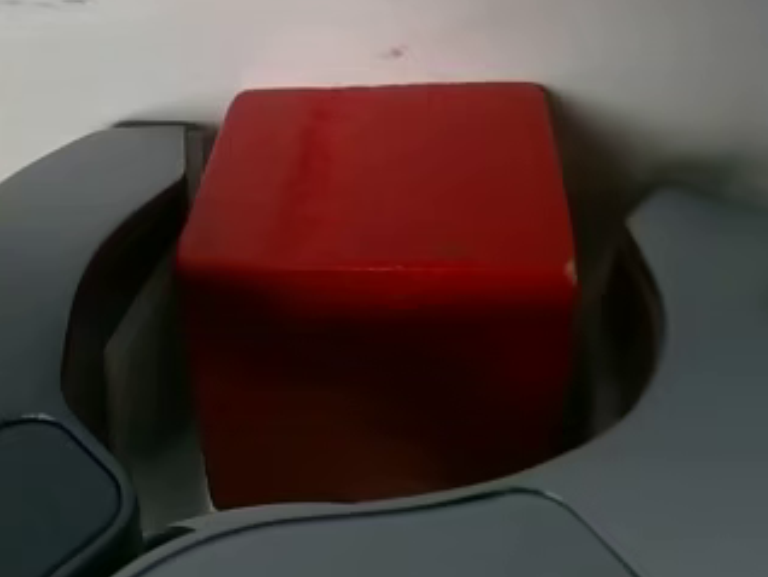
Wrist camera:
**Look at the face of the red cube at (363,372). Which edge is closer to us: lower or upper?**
Upper

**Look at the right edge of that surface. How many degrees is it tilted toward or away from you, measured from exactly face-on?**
Toward by 3 degrees

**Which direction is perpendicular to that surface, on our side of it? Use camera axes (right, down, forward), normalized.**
(-0.02, 0.60, -0.80)

